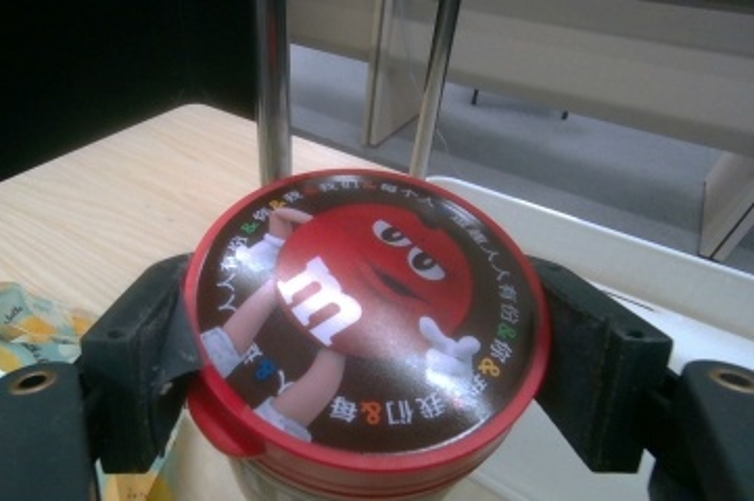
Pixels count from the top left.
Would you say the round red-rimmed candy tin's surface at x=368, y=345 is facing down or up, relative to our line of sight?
Up
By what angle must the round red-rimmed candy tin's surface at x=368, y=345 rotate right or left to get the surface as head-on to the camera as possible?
Turn it left by 9 deg
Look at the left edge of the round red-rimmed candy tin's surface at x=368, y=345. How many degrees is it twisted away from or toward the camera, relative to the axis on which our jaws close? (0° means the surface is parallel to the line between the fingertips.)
Toward by 2 deg
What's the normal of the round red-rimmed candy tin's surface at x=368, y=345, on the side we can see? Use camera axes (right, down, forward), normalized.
[0.15, -0.61, -0.78]
